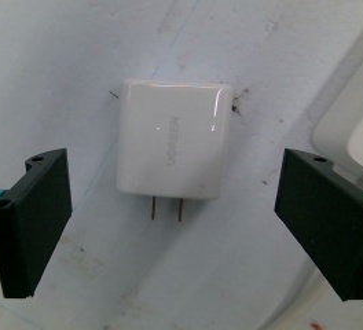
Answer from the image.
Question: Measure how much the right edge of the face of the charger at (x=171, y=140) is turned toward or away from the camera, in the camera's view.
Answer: 0°

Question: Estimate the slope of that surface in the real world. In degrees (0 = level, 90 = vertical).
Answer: 1°

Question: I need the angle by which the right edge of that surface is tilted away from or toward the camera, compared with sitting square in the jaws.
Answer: 4° toward

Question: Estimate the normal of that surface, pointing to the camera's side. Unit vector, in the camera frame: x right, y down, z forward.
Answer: x=0.04, y=0.21, z=-0.98

